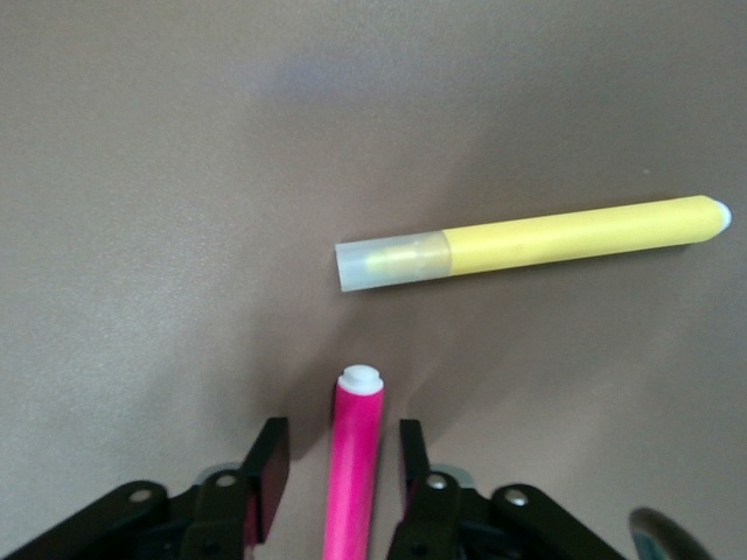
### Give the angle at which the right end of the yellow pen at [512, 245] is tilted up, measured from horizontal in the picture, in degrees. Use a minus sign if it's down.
8

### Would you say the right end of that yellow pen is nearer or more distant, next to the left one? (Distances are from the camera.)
more distant

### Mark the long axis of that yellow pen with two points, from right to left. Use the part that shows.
[730, 215] and [338, 269]

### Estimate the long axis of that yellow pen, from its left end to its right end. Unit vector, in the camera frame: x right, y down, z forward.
(0.99, -0.14, 0.09)

